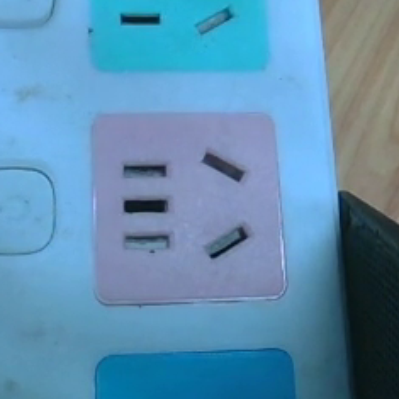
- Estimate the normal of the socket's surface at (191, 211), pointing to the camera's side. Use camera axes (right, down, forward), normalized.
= [0.15, -0.15, -0.98]
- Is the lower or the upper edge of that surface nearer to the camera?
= Lower
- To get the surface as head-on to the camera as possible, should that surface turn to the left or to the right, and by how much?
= Turn it 8° left
